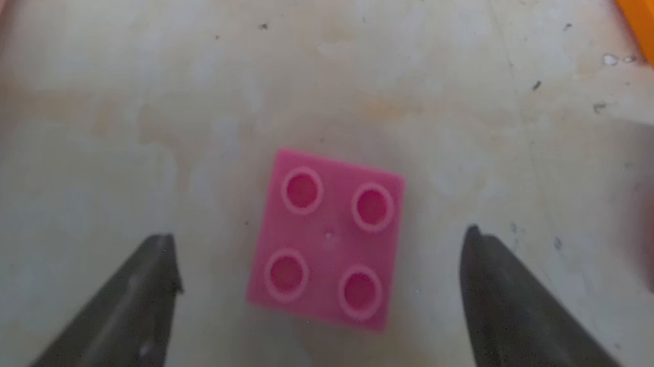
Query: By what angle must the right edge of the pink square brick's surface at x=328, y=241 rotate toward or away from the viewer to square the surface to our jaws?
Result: 0 degrees.
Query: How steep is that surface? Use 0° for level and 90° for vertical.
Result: 4 degrees.
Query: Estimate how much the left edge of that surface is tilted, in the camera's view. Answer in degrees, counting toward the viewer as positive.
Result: 2
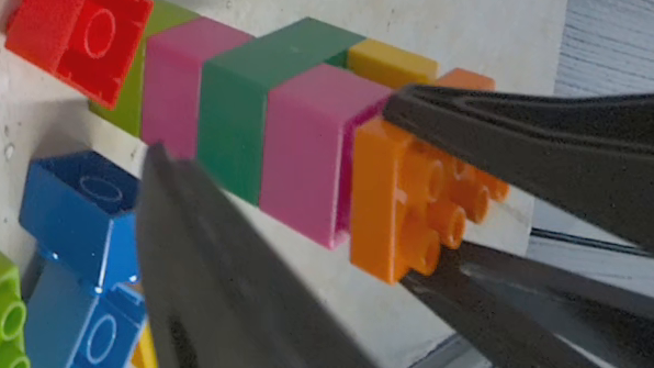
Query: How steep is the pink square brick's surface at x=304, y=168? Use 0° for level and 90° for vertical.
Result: 90 degrees.
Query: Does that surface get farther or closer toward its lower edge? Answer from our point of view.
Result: Farther.
